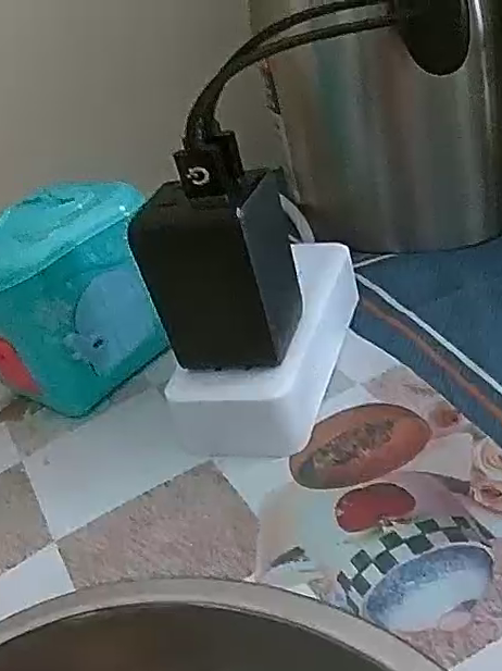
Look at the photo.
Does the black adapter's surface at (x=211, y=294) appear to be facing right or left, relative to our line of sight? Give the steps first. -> Normal (right, down, forward): x=-0.21, y=0.62, z=-0.76
Result: Left
